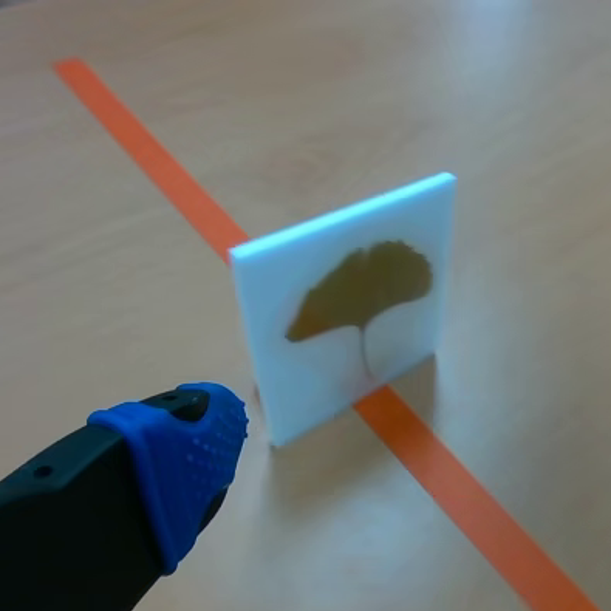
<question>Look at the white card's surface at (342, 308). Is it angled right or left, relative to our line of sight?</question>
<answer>Right</answer>
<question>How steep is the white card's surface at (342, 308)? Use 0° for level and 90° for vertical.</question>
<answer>84 degrees</answer>
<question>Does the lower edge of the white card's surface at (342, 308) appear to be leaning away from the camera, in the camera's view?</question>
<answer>Yes</answer>
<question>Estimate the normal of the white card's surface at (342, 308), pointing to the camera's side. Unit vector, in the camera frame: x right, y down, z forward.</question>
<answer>x=0.48, y=0.57, z=-0.67</answer>
